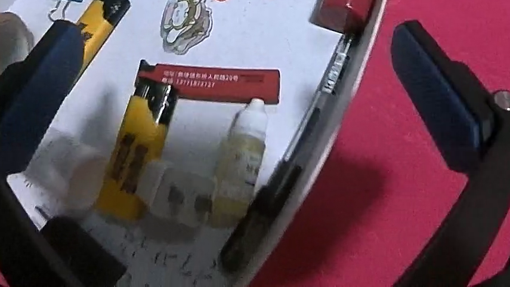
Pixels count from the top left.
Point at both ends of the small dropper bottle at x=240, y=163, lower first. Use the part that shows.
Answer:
x=223, y=228 and x=255, y=97
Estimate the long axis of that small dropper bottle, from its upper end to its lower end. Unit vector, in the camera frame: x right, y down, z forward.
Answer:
[-0.19, 0.95, -0.26]
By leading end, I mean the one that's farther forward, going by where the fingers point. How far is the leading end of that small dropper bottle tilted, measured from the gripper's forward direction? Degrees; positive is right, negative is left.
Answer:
14
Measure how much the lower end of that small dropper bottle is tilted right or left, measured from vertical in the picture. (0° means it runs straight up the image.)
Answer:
14 deg left
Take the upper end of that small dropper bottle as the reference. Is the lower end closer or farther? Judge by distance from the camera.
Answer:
closer
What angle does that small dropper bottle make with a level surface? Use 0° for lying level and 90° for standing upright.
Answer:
4 deg
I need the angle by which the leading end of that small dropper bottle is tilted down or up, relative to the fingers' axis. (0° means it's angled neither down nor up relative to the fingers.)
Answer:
24 deg up
